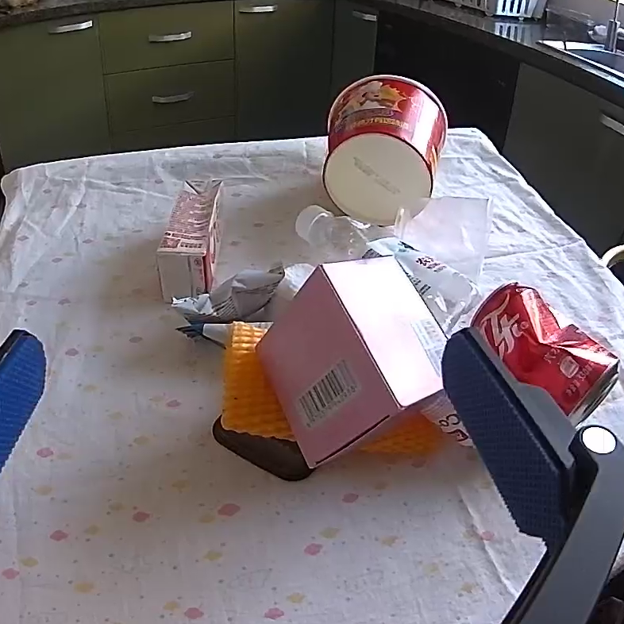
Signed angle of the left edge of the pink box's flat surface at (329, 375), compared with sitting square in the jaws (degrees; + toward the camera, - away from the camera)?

-59

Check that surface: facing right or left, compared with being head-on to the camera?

Left.

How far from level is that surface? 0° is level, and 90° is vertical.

74°.

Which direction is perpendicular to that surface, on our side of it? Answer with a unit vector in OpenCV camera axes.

(-0.77, 0.15, -0.63)

